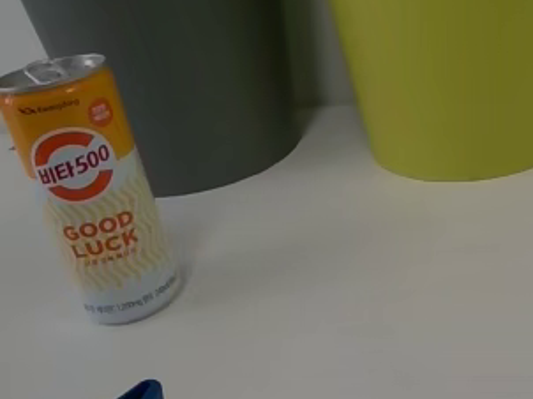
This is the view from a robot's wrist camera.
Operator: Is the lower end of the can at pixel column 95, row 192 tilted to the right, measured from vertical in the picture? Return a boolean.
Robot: true
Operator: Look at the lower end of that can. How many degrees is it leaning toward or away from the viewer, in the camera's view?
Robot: 21° away
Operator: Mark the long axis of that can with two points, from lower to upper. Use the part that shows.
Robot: column 140, row 319 and column 48, row 59
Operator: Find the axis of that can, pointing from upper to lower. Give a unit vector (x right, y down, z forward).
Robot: (0.21, 0.89, 0.42)
